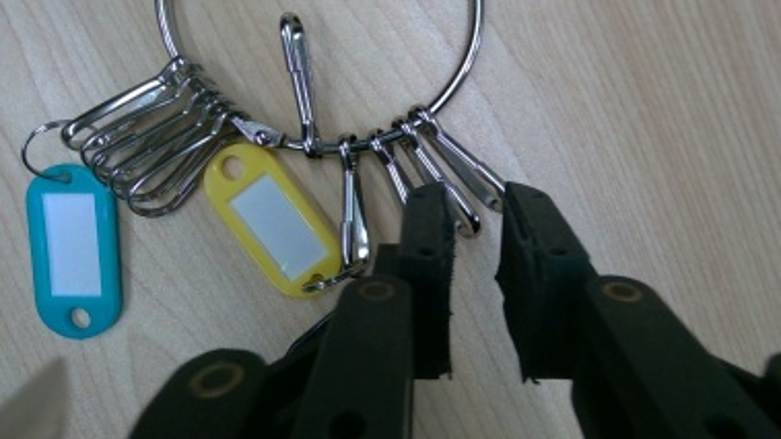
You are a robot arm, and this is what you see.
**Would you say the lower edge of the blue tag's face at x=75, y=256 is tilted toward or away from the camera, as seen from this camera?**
Away.

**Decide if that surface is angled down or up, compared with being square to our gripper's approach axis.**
Up.

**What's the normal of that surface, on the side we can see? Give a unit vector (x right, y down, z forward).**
[-0.02, 0.12, -0.99]

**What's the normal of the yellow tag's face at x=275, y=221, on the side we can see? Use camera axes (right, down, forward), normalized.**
[0.01, 0.08, -1.00]

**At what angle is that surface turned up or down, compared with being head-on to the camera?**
Down by 5°.

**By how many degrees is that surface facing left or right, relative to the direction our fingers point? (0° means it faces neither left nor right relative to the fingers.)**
Right by 6°.

